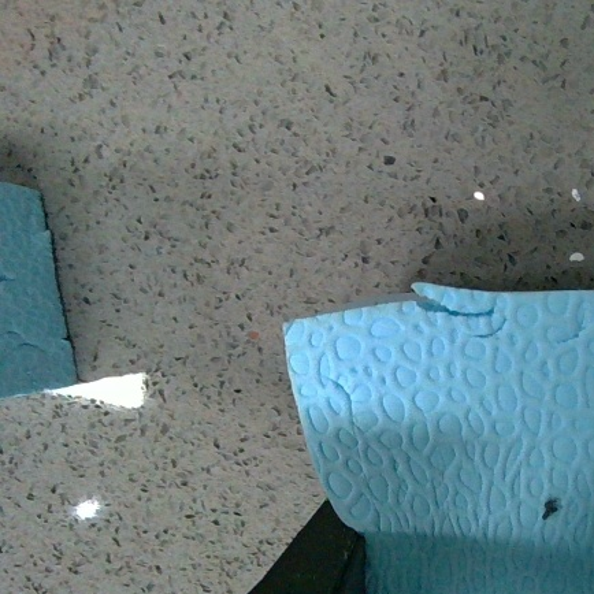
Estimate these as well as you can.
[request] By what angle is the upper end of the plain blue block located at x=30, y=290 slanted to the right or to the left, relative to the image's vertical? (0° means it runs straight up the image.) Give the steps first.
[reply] Ends: upper x=22, y=185; lower x=38, y=392
Result: to the left by 5°
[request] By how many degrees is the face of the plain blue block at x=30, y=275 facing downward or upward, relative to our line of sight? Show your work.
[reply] Normal (right, down, forward): (0.83, -0.14, -0.54)
Result: upward by 12°
